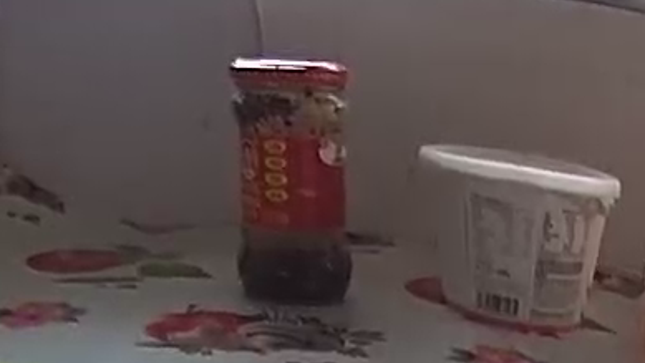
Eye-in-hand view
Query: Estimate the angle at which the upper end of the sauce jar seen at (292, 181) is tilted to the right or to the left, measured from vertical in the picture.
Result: 1 degree left
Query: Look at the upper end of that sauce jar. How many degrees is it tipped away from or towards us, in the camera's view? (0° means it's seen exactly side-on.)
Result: 9 degrees towards
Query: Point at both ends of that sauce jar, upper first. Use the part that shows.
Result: (288, 59) and (293, 303)
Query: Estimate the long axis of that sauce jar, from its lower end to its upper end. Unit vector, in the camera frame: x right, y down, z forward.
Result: [0.03, -0.99, -0.16]
